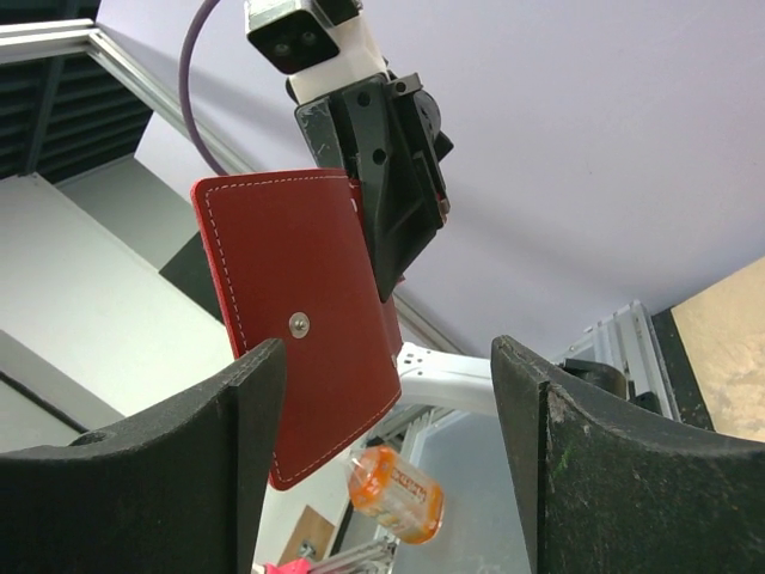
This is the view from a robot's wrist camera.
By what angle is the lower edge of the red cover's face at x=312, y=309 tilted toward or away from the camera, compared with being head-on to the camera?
8° toward
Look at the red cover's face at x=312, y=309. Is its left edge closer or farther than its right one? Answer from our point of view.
Closer
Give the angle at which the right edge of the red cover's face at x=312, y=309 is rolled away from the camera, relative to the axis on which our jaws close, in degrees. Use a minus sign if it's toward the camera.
55
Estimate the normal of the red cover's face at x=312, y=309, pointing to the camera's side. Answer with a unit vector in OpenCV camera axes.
[0.81, -0.12, -0.58]
